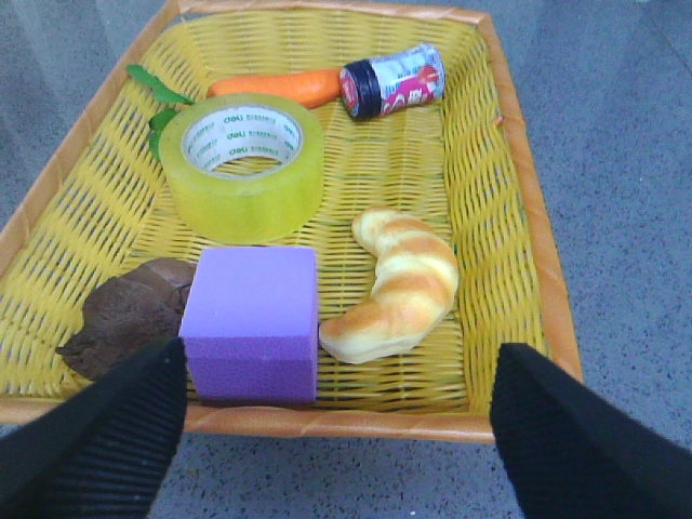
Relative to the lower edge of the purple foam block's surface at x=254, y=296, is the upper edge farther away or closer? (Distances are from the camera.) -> Farther away.
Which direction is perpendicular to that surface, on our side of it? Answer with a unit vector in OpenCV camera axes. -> x=-0.01, y=-0.70, z=-0.71
